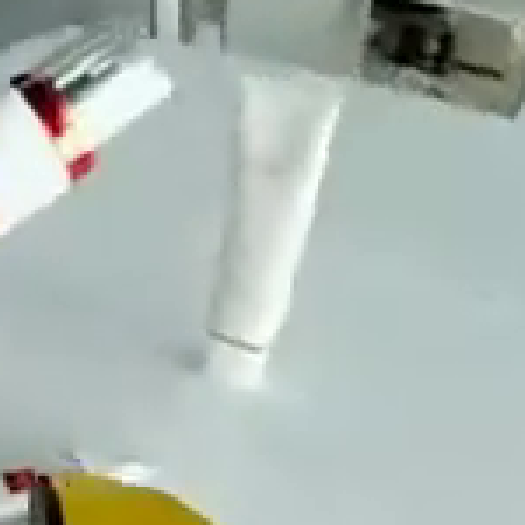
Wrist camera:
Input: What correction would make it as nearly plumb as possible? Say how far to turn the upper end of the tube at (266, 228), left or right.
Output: 0 deg
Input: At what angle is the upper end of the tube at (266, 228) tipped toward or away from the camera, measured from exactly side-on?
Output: 24 deg toward
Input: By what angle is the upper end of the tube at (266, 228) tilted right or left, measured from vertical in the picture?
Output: 12 deg right
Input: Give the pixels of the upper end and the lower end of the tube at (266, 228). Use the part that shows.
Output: (293, 73) and (226, 380)
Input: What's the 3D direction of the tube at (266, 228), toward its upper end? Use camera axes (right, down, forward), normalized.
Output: [0.20, -0.88, -0.42]
